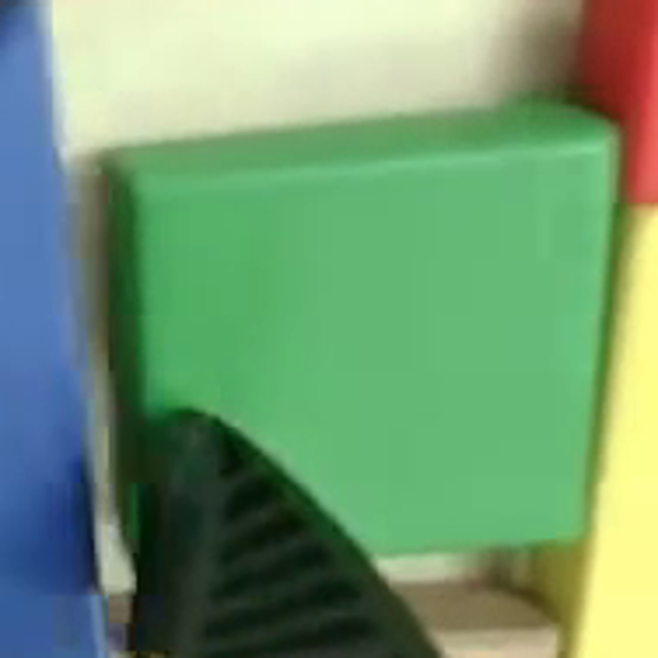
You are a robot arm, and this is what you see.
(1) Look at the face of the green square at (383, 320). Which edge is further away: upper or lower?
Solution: The lower edge.
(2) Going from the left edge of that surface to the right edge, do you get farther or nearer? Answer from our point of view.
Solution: Farther.
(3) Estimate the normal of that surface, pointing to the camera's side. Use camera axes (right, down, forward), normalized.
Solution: (0.34, 0.42, -0.84)
